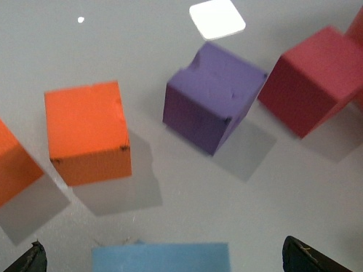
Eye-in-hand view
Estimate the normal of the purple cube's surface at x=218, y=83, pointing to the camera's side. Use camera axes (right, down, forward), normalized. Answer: x=0.10, y=-0.50, z=-0.86
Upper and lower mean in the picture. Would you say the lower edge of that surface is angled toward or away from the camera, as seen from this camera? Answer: Toward
